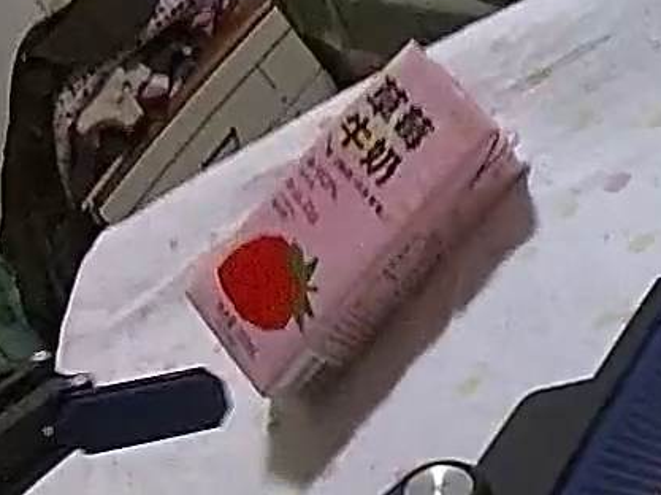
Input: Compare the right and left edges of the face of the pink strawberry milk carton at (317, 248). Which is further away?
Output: The left edge
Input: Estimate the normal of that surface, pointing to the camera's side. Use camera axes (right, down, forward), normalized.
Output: [-0.27, -0.27, -0.92]
